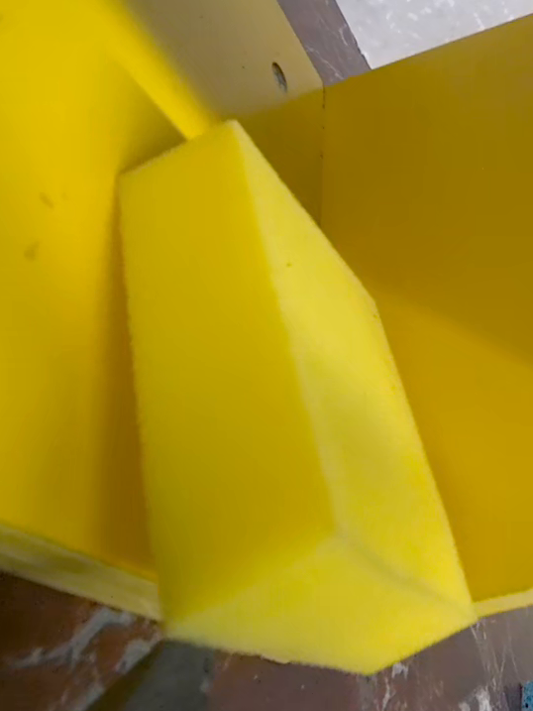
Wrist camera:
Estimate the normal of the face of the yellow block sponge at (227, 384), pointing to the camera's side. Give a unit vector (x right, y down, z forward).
x=-0.49, y=-0.40, z=-0.77
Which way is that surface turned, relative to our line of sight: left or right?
Left
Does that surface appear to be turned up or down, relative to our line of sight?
Up
